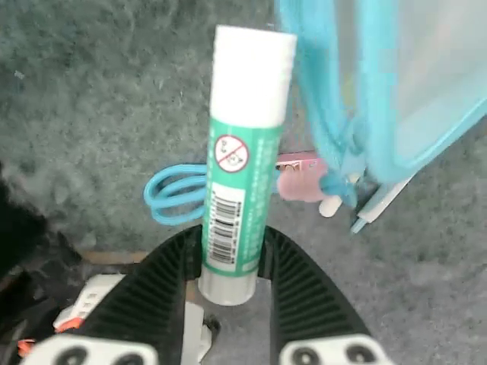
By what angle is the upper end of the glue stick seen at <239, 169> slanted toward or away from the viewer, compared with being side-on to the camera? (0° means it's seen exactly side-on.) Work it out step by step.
Ends: upper <254, 29>; lower <224, 305>
Axis, lower to upper (right, down, forward): x=0.10, y=-0.89, z=-0.45
Result: Toward by 29 deg
